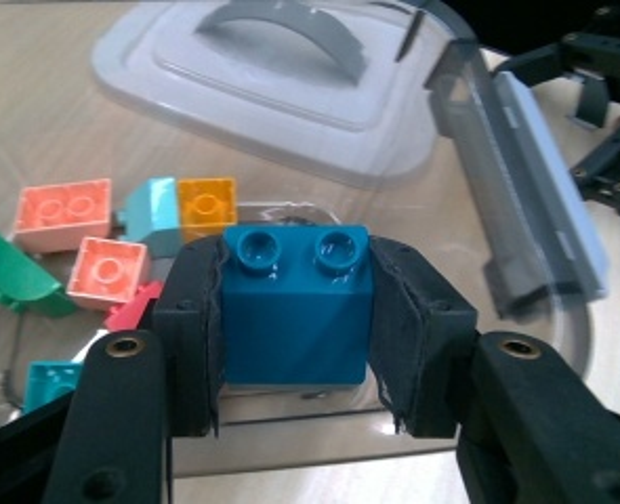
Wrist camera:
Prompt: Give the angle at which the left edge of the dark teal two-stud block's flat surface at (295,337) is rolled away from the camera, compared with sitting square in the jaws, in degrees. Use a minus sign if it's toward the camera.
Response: 0

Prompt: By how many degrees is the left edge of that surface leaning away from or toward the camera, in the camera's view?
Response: Toward by 5 degrees.

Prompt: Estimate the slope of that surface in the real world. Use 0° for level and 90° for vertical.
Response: 42 degrees.

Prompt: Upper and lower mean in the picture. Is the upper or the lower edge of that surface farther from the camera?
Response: Lower.

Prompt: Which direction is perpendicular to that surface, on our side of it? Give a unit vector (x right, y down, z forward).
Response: (0.12, 0.27, -0.96)

